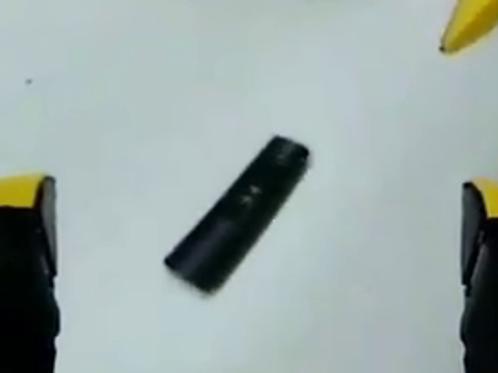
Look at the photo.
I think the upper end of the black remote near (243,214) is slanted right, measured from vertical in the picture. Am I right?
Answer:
yes
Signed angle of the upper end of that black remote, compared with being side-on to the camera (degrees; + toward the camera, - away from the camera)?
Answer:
-26
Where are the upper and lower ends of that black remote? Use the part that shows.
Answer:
(298,142) and (184,281)
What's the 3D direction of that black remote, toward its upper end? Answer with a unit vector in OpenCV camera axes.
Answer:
(0.54, -0.69, 0.47)
